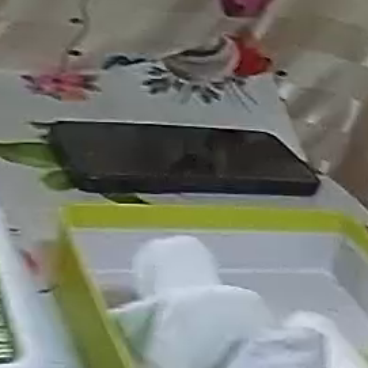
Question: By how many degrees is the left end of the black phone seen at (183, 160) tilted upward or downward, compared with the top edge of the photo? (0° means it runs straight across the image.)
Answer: upward by 3 deg

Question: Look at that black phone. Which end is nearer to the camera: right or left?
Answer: the left end

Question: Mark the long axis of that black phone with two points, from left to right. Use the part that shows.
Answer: (46, 154) and (321, 170)

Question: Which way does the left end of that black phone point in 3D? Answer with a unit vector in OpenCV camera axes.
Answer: (-0.92, -0.05, -0.39)

